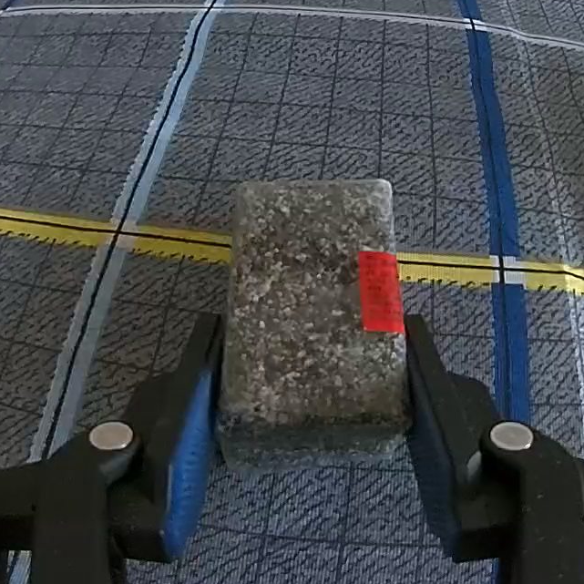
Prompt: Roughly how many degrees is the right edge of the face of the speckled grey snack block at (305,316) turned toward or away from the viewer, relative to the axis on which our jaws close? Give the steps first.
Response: Normal (right, down, forward): x=0.01, y=-0.47, z=-0.89
Line between the fingertips: x=1.00, y=0.00, z=-0.02
Result: 1° away

